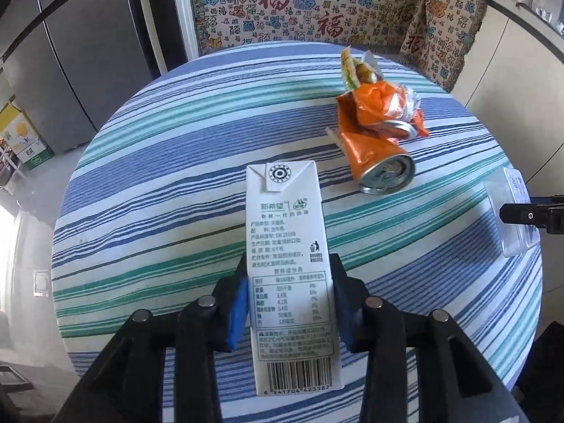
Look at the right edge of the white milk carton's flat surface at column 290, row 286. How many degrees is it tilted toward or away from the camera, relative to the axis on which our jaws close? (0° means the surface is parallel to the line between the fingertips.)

0 degrees

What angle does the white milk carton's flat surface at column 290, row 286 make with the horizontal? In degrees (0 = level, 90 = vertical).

3 degrees

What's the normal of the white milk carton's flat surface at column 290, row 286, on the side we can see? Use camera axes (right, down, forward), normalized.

(-0.01, -0.43, -0.90)

